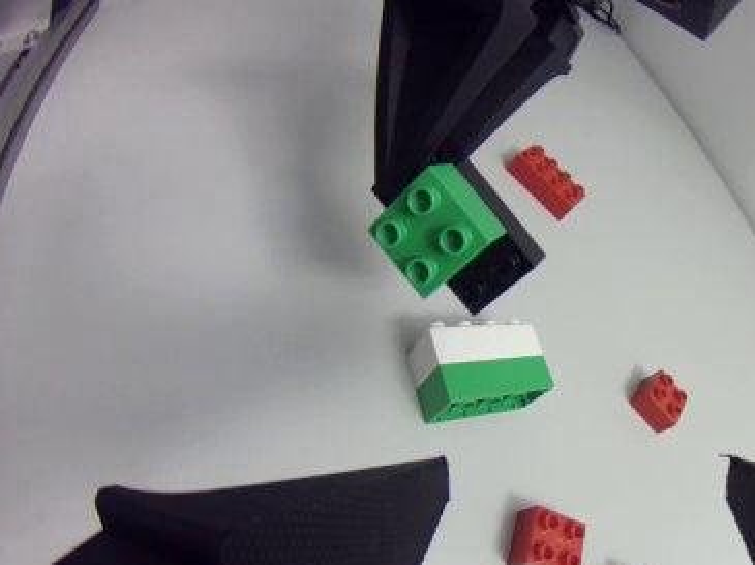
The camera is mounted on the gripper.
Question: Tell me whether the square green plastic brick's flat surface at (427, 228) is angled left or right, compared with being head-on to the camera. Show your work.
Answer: Normal (right, down, forward): [-0.49, 0.23, -0.84]
Result: left

